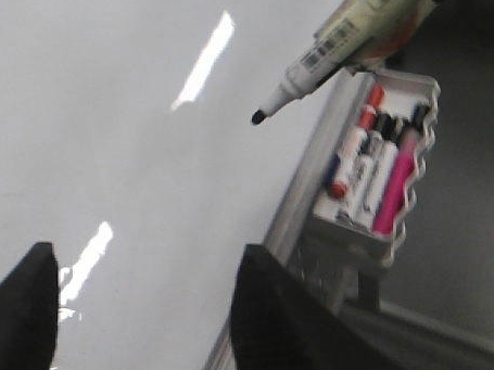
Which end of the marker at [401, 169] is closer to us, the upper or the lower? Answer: Lower
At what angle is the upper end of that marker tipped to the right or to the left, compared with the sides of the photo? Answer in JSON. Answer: {"direction": "right", "degrees": 17}
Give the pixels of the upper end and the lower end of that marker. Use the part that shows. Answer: [421, 104] and [382, 234]
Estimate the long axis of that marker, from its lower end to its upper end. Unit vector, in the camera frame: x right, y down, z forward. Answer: (0.38, -0.74, 0.56)
